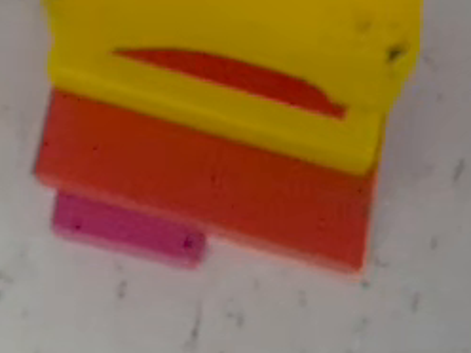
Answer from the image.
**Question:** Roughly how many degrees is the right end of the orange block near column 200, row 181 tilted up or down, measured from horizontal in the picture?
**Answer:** down by 18°

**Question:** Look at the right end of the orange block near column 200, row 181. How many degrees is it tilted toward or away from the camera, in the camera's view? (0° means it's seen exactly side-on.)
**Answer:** toward the camera by 1°

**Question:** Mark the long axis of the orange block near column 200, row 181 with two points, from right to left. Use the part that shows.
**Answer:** column 369, row 234 and column 42, row 131

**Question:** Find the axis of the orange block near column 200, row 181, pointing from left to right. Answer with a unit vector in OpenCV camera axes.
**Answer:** x=0.97, y=0.25, z=0.00

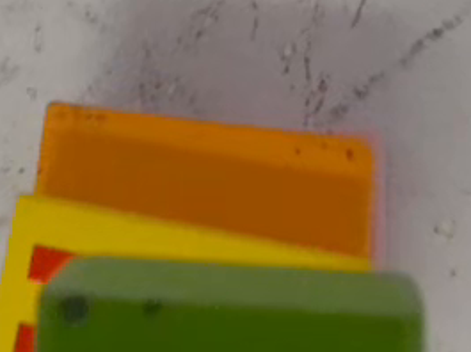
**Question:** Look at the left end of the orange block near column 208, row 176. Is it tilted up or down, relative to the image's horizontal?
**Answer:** up

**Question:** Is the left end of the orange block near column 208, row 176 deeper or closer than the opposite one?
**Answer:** deeper

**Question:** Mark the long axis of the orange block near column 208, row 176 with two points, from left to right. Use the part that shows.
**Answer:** column 40, row 147 and column 378, row 205

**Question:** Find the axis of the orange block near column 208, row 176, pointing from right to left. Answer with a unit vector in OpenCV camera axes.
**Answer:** x=-0.97, y=-0.14, z=0.17

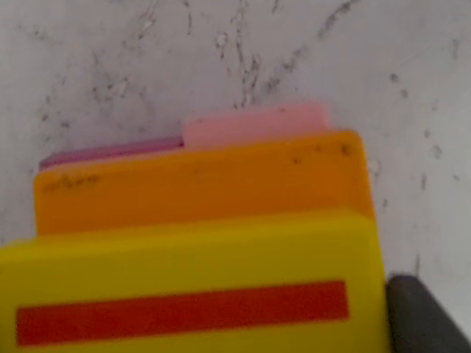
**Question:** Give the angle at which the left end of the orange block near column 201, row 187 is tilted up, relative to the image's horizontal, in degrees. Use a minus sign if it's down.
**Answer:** -8

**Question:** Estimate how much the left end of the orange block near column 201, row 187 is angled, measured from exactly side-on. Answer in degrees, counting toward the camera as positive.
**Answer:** 0

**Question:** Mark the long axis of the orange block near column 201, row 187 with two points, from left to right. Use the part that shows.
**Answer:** column 34, row 210 and column 366, row 165

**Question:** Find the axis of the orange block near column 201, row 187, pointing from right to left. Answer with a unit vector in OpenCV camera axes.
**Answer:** x=-0.99, y=0.13, z=-0.05

